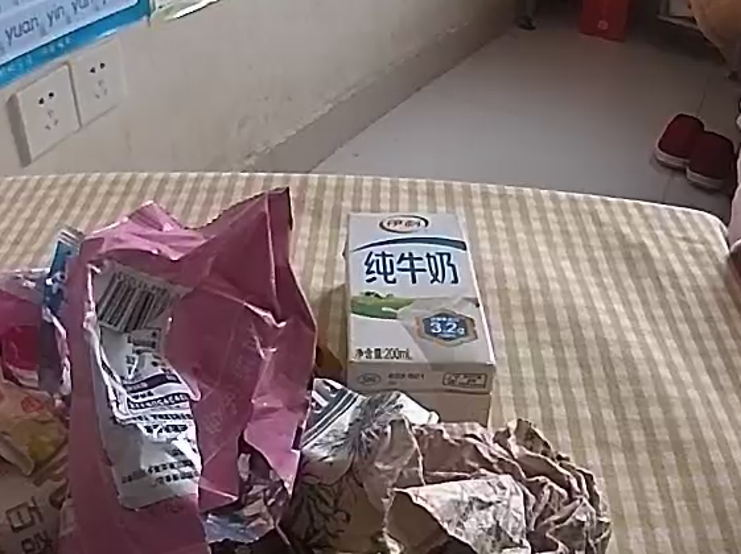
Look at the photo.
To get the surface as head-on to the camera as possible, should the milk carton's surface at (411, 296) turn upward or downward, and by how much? Turn it 56° down.
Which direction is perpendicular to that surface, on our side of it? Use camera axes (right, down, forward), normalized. x=0.03, y=-0.84, z=-0.54
